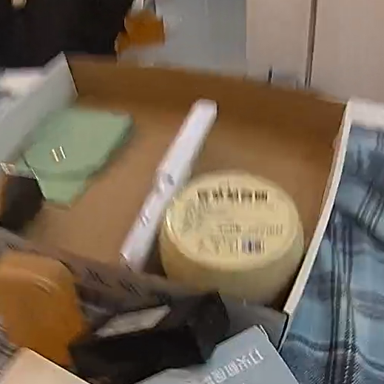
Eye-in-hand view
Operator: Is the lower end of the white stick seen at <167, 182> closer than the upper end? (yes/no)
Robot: yes
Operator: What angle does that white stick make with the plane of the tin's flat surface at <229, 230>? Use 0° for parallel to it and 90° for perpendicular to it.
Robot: 2 degrees
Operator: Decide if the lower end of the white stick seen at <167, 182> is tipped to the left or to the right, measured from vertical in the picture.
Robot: left
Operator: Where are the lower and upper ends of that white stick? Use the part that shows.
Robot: <127, 266> and <209, 100>
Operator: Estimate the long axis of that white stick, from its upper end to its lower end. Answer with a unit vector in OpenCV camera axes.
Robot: (-0.30, 0.68, -0.67)
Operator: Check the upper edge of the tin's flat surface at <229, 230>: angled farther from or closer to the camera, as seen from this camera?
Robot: farther
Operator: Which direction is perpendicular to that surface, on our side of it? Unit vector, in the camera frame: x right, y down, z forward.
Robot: (-0.05, -0.73, -0.68)
